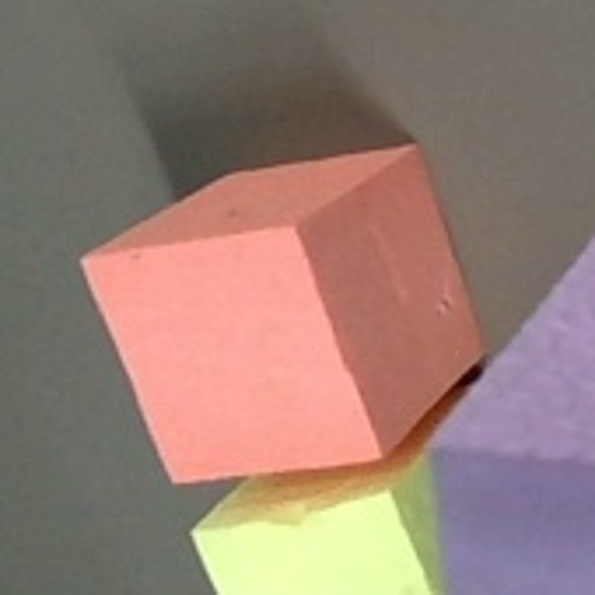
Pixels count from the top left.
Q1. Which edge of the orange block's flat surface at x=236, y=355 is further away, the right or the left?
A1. left

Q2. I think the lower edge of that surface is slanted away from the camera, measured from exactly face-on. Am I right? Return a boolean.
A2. true

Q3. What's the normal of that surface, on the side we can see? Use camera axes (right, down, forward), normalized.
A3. (-0.50, 0.39, -0.77)

